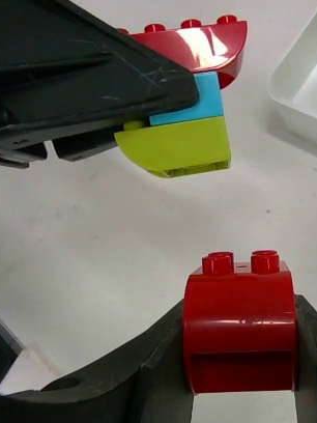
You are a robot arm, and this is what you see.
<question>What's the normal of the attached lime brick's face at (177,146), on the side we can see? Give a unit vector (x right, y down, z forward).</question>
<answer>x=-0.13, y=0.35, z=-0.93</answer>
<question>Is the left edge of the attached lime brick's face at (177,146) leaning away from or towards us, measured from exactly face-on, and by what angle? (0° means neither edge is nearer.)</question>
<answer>away by 6°</answer>
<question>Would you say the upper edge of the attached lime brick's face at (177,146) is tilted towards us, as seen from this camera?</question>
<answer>yes</answer>
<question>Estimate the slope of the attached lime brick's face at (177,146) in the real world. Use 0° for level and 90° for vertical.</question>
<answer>48°</answer>
